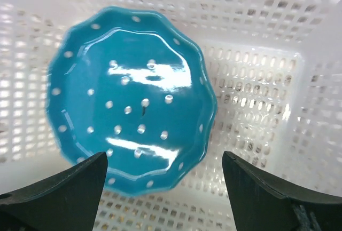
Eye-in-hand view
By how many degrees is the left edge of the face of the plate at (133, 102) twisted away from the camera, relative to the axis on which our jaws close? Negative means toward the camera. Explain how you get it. Normal (right, down, forward): [-0.31, 0.13, -0.94]
Line between the fingertips: [1.00, -0.01, -0.01]
Result: 18
